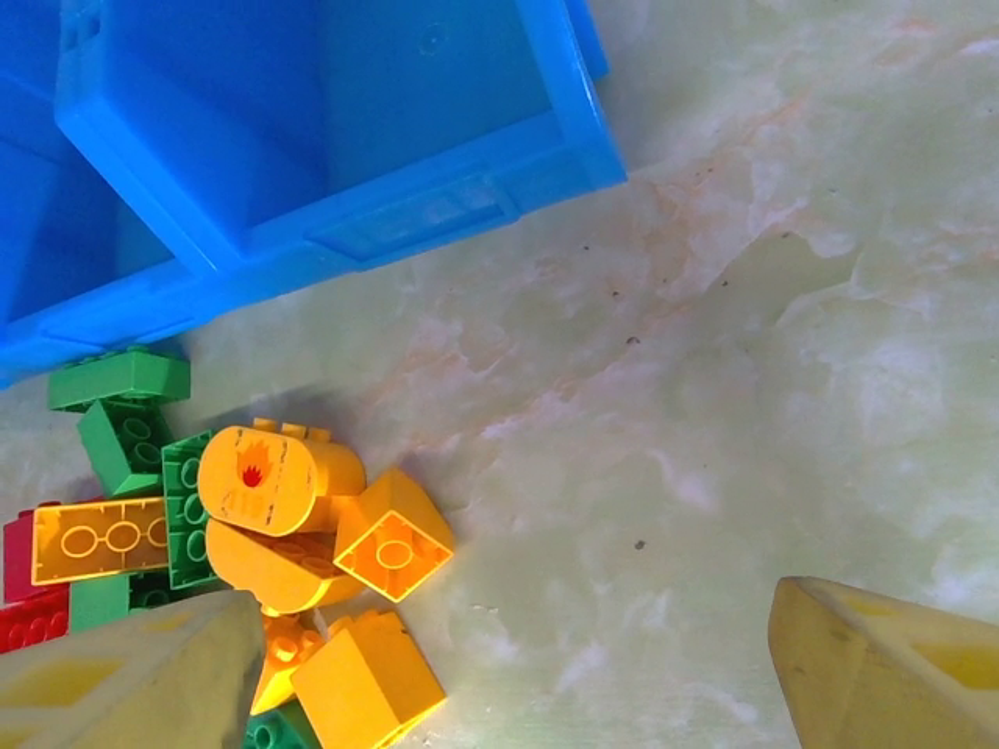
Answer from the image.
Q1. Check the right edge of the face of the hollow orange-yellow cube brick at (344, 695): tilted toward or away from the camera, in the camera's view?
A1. Toward

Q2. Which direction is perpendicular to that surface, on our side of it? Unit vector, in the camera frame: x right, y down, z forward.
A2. [-0.39, -0.18, -0.90]

